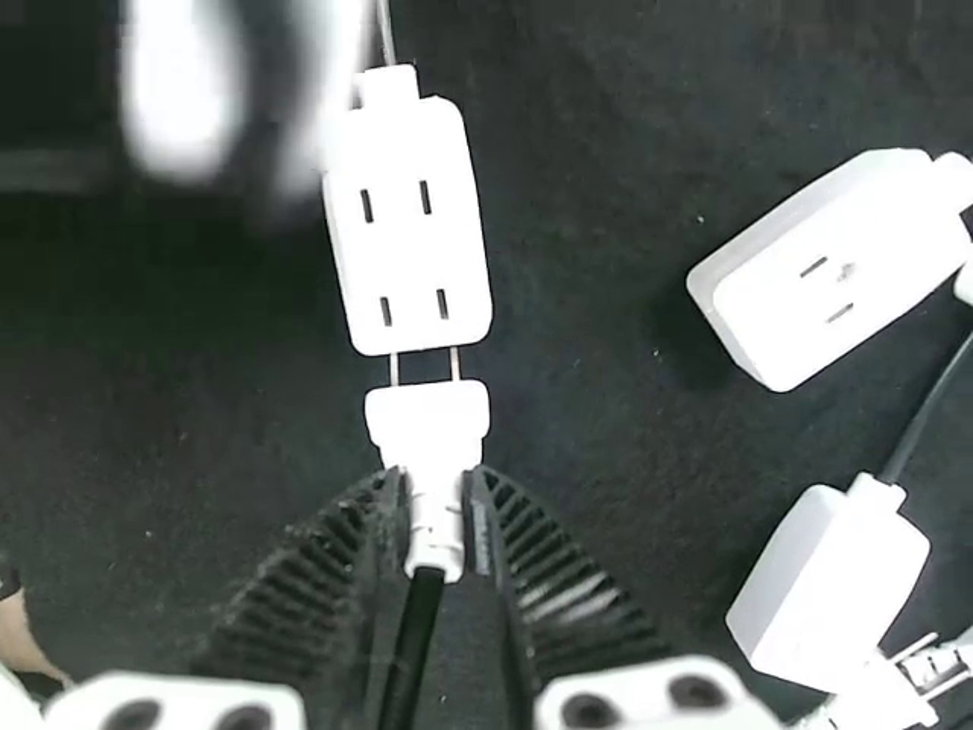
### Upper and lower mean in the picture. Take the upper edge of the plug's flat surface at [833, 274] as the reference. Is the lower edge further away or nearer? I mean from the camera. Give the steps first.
Normal (right, down, forward): (0.04, 0.42, -0.91)
Result: further away

